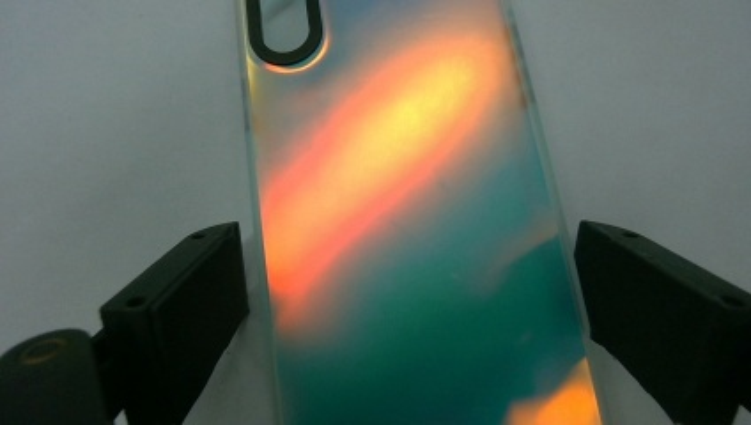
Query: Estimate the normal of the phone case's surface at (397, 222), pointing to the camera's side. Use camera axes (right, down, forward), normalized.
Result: x=-0.02, y=-0.18, z=-0.98
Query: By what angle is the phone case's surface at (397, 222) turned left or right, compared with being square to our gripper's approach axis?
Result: 1° left
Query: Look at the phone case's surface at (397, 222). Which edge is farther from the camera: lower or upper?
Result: Upper
